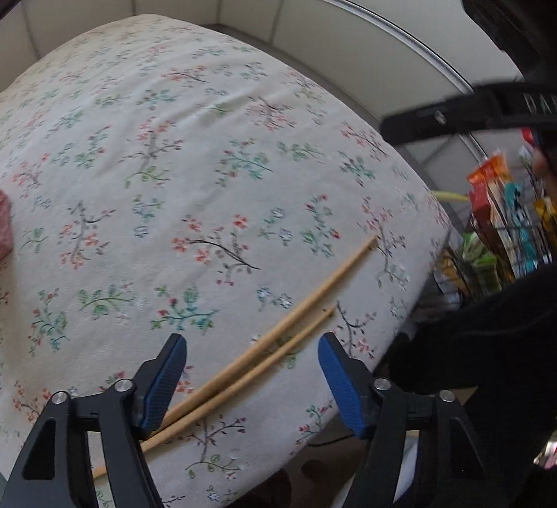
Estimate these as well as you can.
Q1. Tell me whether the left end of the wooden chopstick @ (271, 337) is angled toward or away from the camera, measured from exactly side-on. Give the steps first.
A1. Ends: left (158, 427); right (375, 235)
Axis, right to left (right, down, forward): x=-0.72, y=0.57, z=-0.40
Result: toward

